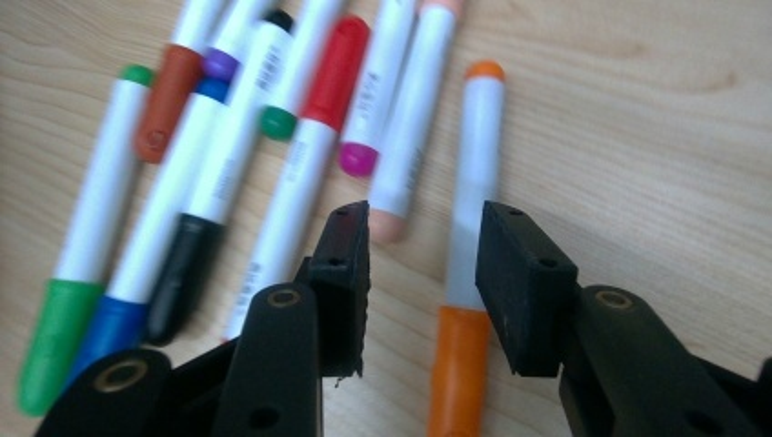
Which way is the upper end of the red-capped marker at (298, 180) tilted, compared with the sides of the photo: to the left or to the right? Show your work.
Ends: upper (358, 17); lower (240, 341)
Result: right
